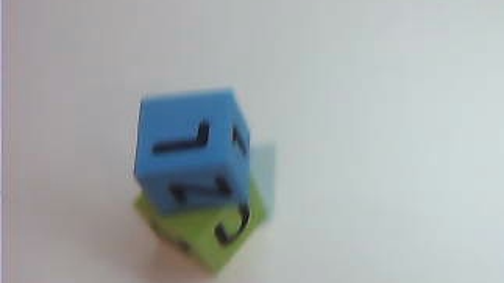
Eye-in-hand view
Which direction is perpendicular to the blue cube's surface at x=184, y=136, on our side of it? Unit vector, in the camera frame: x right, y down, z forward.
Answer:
x=-0.23, y=-0.49, z=-0.84
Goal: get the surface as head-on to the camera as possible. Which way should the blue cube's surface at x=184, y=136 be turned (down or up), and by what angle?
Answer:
turn it 32 degrees down
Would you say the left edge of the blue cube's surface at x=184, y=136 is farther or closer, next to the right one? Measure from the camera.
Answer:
farther
